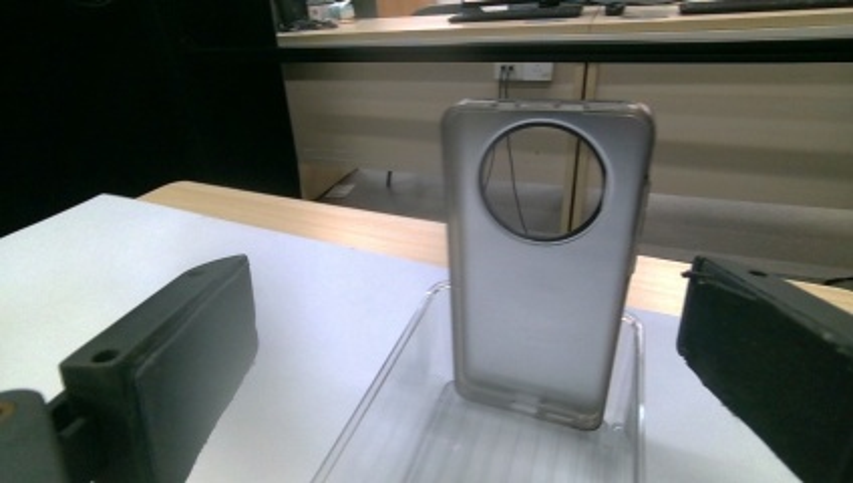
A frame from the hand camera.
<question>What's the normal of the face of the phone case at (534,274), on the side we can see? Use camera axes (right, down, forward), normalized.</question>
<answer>x=-0.34, y=0.49, z=-0.80</answer>
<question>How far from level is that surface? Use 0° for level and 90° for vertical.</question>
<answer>89°</answer>
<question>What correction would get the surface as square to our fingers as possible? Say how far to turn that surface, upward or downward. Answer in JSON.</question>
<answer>{"turn": "up", "degrees": 14}</answer>
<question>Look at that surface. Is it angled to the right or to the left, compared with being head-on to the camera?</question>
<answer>left</answer>
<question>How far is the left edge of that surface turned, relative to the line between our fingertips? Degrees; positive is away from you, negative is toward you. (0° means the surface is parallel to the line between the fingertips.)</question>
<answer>20</answer>
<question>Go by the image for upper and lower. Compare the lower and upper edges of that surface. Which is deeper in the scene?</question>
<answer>lower</answer>
